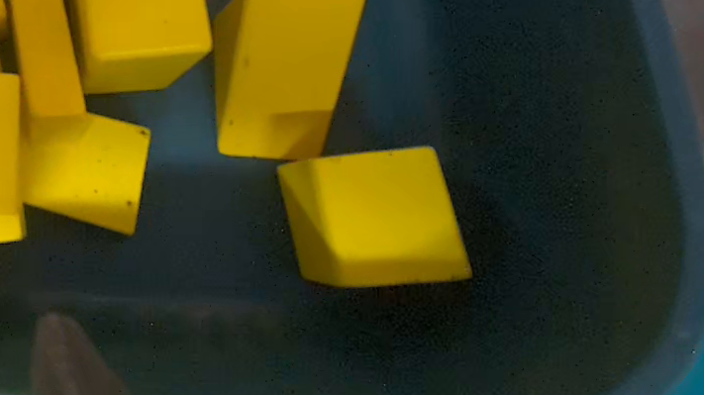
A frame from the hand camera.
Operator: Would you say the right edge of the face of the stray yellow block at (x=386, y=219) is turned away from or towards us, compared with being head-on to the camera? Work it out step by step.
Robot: Normal (right, down, forward): (0.39, -0.05, -0.92)
Result: away
